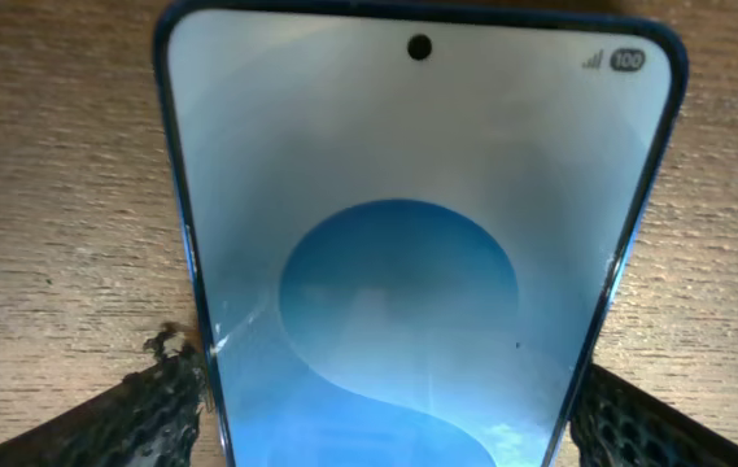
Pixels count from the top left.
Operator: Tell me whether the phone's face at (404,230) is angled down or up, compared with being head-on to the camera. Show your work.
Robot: Normal (right, down, forward): x=-0.06, y=0.42, z=-0.91
Result: down
